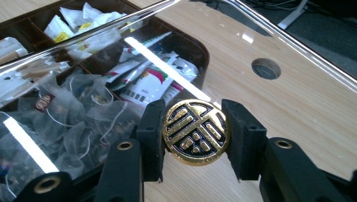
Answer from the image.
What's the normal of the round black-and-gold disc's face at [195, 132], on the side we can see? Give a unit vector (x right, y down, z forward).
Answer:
x=-0.03, y=-0.43, z=-0.90
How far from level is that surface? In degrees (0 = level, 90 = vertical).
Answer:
9 deg
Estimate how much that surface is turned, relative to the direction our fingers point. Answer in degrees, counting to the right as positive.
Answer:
-3
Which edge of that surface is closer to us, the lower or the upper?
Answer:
the lower edge
